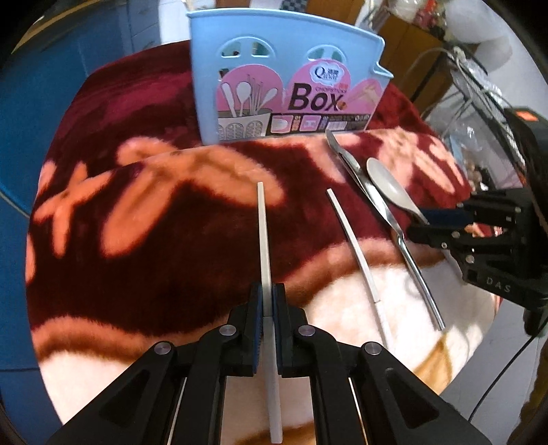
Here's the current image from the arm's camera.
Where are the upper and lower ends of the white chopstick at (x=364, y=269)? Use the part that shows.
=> (x=328, y=188) and (x=391, y=351)
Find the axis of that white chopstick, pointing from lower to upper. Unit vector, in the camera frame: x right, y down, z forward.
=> (-0.34, -0.89, 0.31)
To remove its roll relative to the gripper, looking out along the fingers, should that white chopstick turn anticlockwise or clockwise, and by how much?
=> turn it 23 deg clockwise
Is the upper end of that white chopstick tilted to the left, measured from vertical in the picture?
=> yes
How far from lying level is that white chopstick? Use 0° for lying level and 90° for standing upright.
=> 1 deg
